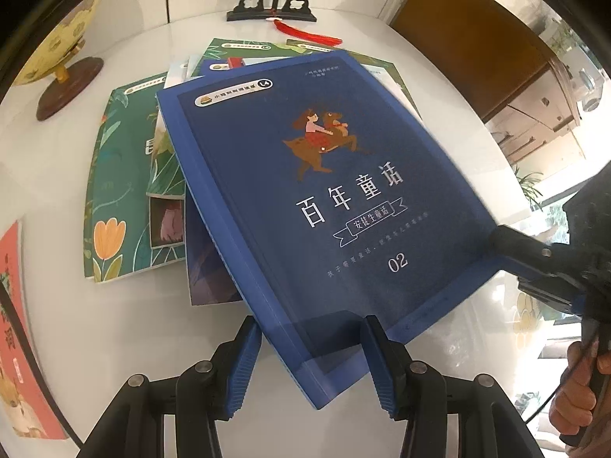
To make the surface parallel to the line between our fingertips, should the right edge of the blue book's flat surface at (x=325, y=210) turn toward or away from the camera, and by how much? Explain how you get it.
Normal (right, down, forward): (0.15, -0.29, -0.94)
Line between the fingertips: (1.00, 0.01, 0.00)
Result: Turn it 9° toward the camera.
